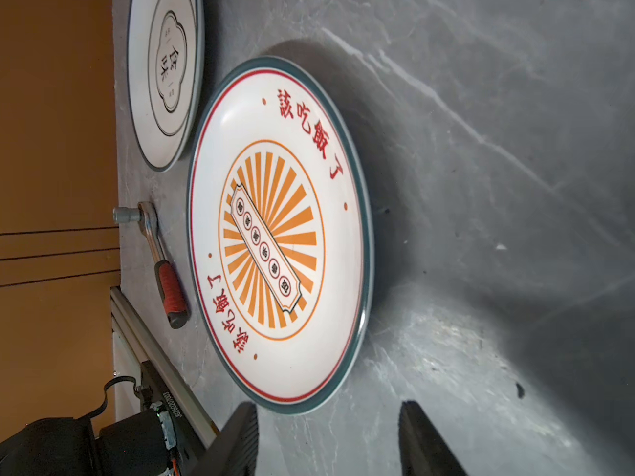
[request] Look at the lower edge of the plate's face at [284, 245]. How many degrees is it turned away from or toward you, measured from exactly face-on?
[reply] away from me by 8°
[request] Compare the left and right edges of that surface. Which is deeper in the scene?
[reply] the left edge
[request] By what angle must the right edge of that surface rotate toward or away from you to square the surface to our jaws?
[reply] turn it away from me by 46°
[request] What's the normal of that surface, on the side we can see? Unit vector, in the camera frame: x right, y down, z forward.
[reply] [-0.73, 0.07, -0.68]
